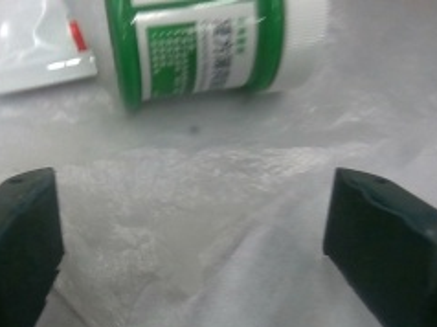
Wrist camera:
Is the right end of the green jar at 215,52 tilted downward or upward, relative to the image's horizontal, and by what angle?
upward by 1°
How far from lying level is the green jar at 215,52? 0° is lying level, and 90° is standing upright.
3°
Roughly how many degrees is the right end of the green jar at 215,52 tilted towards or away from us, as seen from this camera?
away from us by 17°
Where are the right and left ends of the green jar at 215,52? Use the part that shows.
324,50 and 112,55
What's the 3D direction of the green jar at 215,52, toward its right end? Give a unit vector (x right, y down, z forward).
[0.96, -0.06, 0.28]
